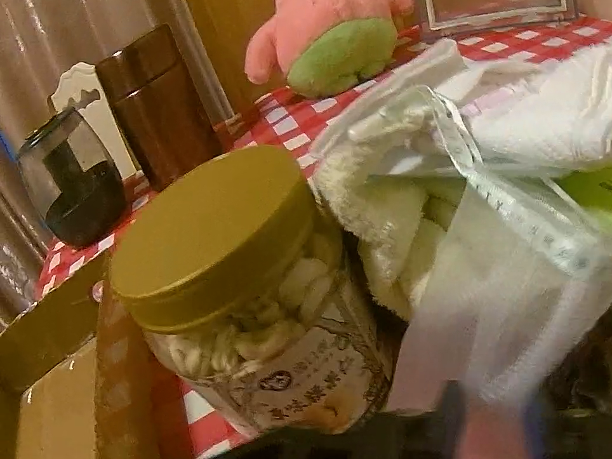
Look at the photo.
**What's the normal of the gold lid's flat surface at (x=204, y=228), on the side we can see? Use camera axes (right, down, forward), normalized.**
x=-0.39, y=-0.74, z=-0.54

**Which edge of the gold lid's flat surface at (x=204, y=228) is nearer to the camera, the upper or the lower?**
lower

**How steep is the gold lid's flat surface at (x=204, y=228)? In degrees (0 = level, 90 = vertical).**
2°

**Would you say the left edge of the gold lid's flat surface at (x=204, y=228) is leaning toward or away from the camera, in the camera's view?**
away

